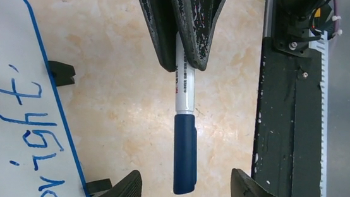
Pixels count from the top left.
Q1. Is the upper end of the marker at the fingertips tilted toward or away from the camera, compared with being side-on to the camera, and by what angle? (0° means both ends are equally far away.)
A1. 2° away from the camera

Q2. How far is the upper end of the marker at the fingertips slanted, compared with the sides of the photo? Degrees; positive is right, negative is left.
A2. 0

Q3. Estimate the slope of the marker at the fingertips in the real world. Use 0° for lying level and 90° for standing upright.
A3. 15°

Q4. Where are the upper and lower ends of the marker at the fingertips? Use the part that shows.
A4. <183, 33> and <184, 194>

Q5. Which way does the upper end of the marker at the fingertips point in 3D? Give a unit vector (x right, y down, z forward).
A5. (0.00, -1.00, 0.10)

